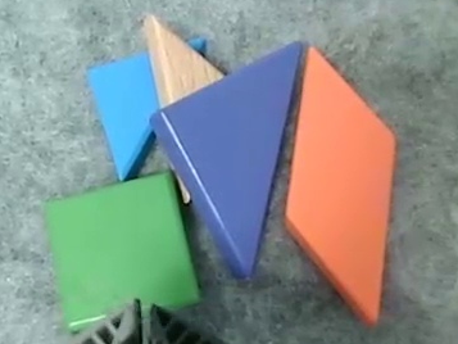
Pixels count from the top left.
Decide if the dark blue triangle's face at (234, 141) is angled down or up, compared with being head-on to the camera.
up
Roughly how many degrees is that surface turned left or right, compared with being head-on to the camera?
20° right
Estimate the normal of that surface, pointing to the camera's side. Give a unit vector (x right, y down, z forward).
(0.32, -0.28, -0.91)
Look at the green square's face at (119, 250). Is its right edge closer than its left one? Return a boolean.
true
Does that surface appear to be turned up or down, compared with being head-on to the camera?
up
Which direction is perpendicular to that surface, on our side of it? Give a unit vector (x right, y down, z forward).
(-0.09, -0.31, -0.95)
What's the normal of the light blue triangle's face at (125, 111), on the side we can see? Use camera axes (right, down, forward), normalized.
(-0.06, -0.30, -0.95)
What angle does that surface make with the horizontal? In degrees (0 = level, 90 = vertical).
3°
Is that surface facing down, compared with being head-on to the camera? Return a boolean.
false
